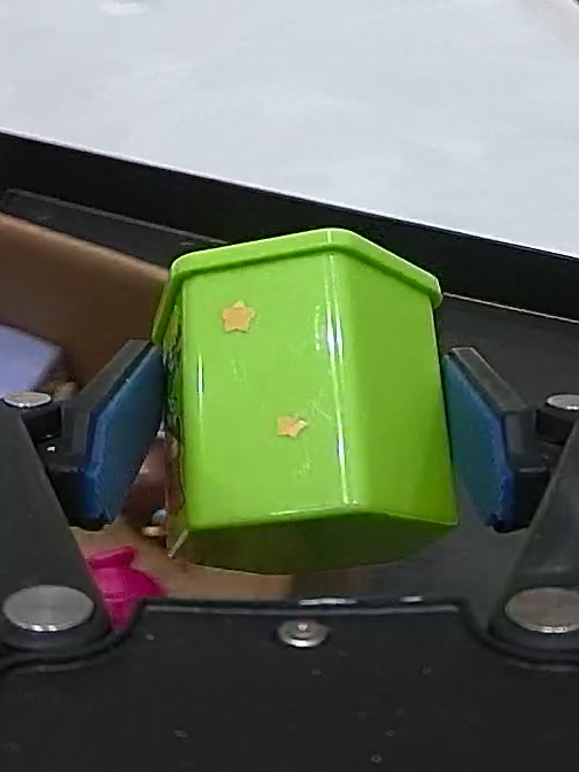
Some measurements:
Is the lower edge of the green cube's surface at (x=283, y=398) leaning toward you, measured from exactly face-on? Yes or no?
Yes
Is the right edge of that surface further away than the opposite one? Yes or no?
No
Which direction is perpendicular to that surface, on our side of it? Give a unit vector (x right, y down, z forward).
[-0.30, -0.35, -0.89]
